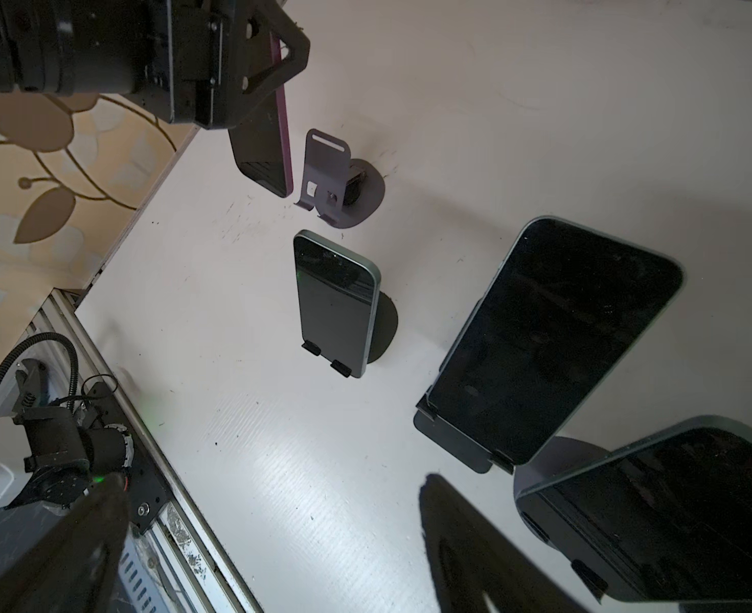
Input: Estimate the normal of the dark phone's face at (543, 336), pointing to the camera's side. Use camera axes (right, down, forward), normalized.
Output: [-0.43, 0.28, -0.86]
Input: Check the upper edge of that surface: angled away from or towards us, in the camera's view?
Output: towards
